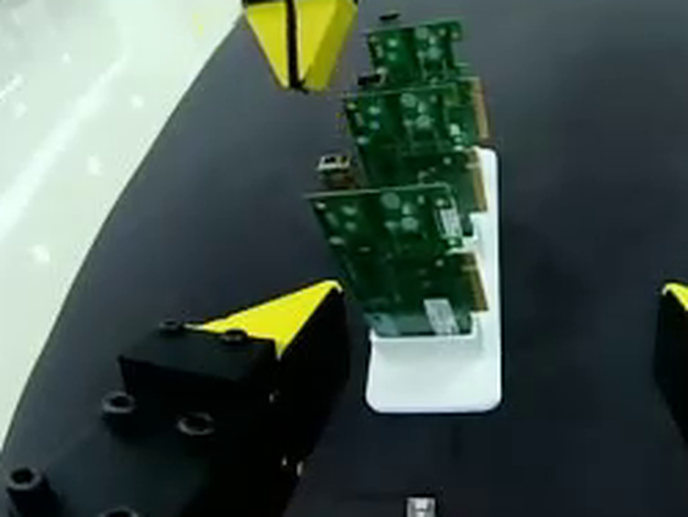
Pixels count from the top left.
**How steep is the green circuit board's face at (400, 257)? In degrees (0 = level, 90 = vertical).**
89 degrees

